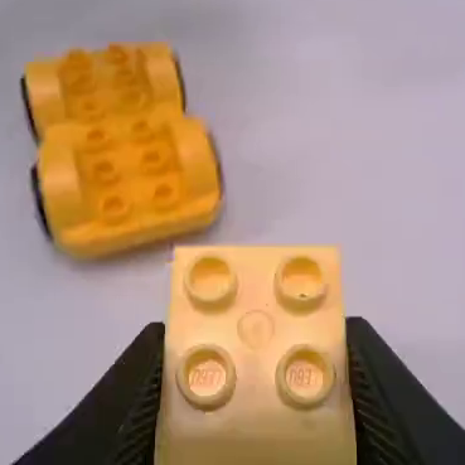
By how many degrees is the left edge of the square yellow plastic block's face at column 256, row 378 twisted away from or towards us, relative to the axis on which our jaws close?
towards us by 2 degrees
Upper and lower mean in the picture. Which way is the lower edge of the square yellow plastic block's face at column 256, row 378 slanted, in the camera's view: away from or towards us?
towards us
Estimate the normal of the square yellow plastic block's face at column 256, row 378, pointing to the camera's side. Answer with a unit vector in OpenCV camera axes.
x=-0.03, y=-0.42, z=-0.91
